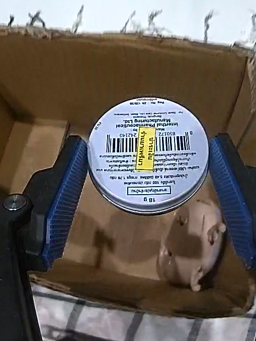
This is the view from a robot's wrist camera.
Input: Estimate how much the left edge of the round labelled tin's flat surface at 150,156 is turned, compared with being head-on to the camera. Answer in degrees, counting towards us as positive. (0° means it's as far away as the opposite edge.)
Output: -1
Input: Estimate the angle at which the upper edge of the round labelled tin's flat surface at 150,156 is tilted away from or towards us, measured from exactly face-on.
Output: away from us by 16 deg
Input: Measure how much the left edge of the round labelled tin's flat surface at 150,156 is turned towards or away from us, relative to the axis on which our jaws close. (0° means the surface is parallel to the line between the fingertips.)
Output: away from us by 2 deg
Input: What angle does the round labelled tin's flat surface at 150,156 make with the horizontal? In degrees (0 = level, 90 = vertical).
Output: 5 deg
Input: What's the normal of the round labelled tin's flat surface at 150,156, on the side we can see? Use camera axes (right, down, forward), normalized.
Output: [-0.08, -0.23, -0.97]
